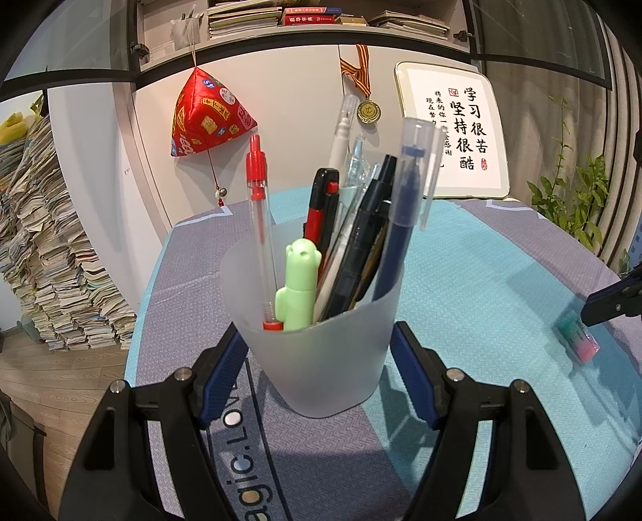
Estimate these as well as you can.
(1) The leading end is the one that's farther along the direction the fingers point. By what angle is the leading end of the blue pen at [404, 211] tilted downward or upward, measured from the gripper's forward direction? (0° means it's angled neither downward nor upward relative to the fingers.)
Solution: down by 73 deg
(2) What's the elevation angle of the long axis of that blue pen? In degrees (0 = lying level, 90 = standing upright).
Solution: 78 deg
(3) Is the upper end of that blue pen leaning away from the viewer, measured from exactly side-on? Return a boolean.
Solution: false
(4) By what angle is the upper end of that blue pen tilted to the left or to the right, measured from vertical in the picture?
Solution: right by 12 deg
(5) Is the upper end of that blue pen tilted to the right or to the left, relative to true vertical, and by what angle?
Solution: right by 8 deg
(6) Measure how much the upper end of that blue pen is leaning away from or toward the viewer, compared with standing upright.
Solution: away by 9 deg
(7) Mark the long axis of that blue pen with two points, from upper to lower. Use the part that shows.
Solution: [420, 120] and [381, 302]
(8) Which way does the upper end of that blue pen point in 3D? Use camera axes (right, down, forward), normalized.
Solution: x=0.08, y=-0.85, z=-0.52
